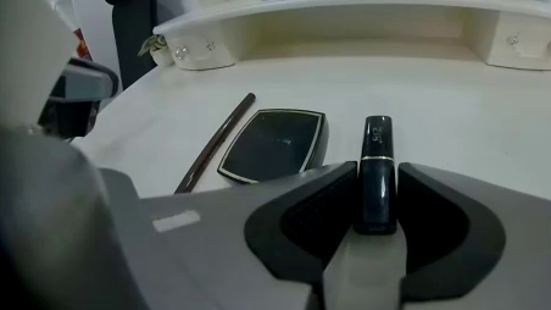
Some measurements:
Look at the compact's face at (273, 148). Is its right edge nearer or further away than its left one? nearer
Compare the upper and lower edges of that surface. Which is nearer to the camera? lower
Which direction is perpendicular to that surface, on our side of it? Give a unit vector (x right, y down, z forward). x=-0.40, y=-0.56, z=-0.73
